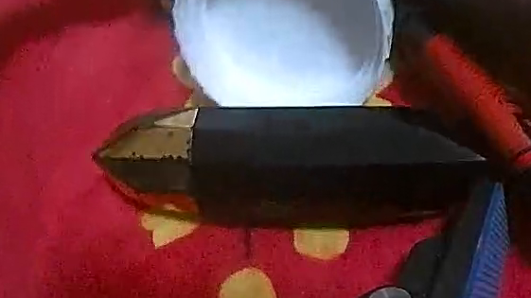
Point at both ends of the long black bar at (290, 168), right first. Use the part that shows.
(489, 170) and (96, 155)
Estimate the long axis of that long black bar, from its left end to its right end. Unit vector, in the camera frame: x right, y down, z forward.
(0.95, 0.02, -0.31)
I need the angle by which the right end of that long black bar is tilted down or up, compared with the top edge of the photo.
2° down.
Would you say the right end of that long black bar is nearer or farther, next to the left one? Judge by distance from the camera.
Nearer.
